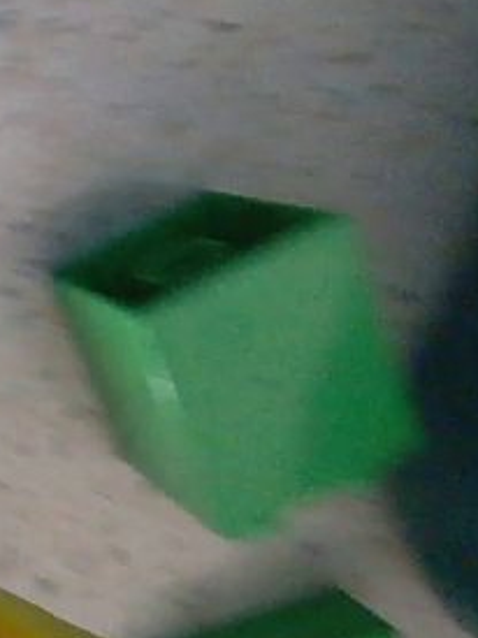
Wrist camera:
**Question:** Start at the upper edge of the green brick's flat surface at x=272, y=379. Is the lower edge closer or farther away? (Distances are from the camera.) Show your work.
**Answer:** Normal (right, down, forward): x=0.50, y=0.26, z=-0.82
Result: Farther away.

